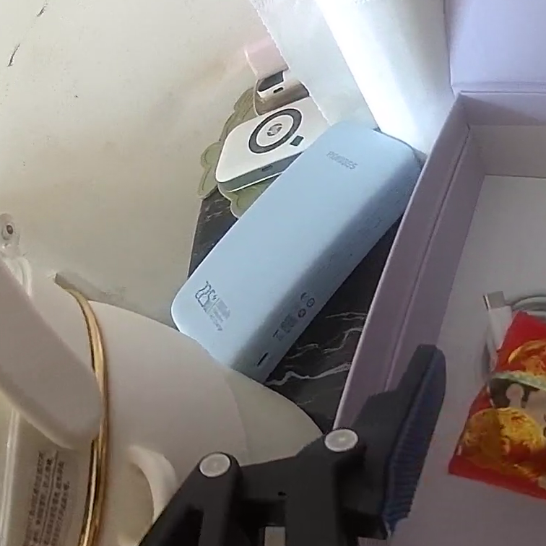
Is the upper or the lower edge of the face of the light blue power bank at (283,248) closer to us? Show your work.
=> Normal (right, down, forward): x=-0.53, y=-0.48, z=-0.70
Result: The lower edge
